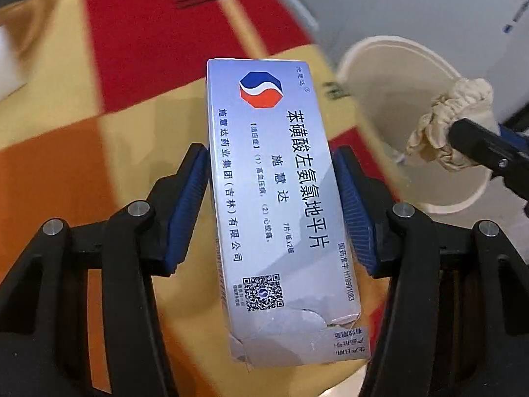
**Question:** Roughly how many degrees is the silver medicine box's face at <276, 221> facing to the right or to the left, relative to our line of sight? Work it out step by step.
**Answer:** Normal (right, down, forward): [0.16, -0.23, -0.96]
Result: Right by 11°

